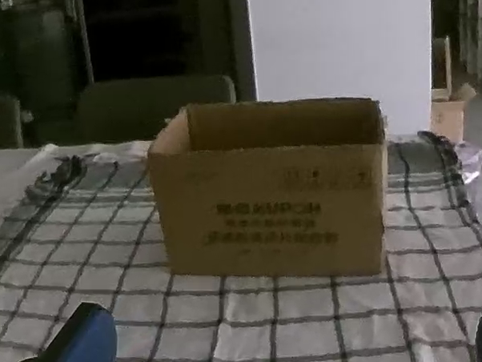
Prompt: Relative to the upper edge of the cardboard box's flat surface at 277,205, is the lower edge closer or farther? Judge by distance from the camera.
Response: farther

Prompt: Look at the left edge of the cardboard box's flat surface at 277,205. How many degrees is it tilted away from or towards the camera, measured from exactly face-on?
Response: 9 degrees away

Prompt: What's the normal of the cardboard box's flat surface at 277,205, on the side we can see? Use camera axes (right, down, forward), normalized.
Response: (-0.19, 0.47, -0.86)

